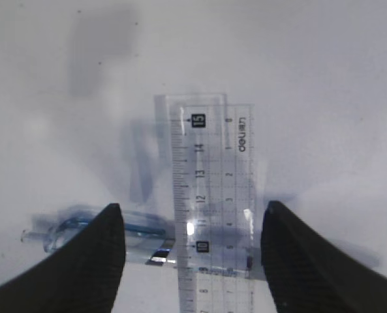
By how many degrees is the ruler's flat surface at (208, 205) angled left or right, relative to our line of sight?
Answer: 0°
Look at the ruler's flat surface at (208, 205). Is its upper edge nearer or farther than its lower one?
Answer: Nearer
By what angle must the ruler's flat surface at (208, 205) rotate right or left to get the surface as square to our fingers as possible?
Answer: Turn it right by 4°
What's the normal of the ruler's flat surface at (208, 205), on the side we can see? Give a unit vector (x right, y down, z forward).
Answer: (-0.04, 0.32, -0.95)
